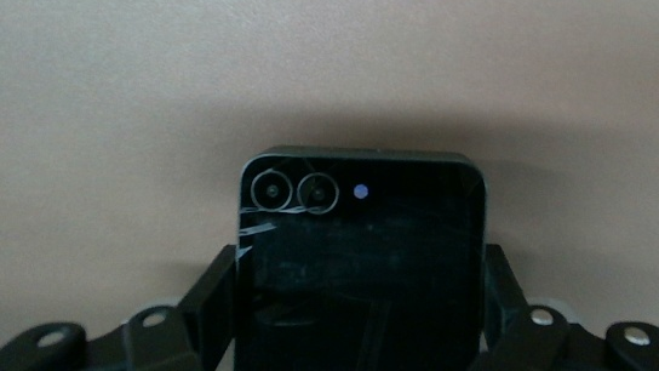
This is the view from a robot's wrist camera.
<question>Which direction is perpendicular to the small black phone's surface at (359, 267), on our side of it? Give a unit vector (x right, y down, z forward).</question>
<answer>(-0.10, 0.21, -0.97)</answer>
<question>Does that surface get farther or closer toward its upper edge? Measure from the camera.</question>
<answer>Closer.</answer>
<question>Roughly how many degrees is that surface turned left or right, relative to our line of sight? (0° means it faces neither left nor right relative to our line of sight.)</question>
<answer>Left by 2 degrees.</answer>
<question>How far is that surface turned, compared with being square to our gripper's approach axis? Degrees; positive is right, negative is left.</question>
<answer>2</answer>
